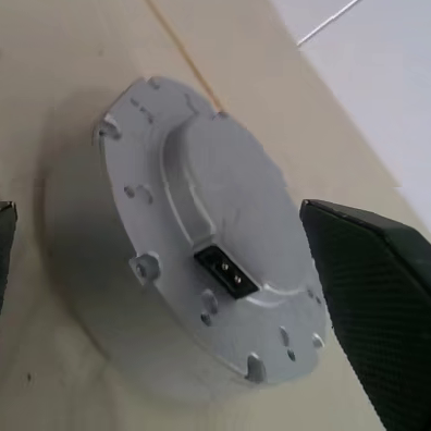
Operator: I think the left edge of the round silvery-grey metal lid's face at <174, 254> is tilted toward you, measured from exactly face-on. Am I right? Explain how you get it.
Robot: Normal (right, down, forward): x=0.74, y=-0.44, z=-0.51
Result: Yes.
